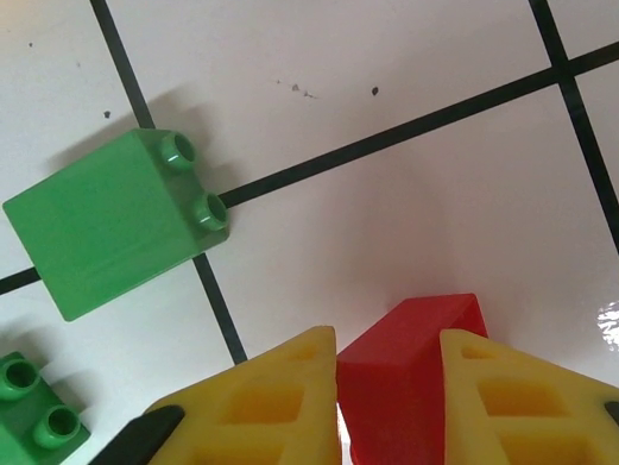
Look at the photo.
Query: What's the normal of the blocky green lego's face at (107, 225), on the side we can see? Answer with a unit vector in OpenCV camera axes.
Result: (-0.25, 0.18, -0.95)
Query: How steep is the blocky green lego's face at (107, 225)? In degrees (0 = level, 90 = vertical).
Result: 1 degree
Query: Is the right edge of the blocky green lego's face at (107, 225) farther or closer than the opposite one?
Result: closer
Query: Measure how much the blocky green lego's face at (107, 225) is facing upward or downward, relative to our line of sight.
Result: downward by 11 degrees
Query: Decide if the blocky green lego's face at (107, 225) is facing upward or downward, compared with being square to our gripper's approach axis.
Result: upward
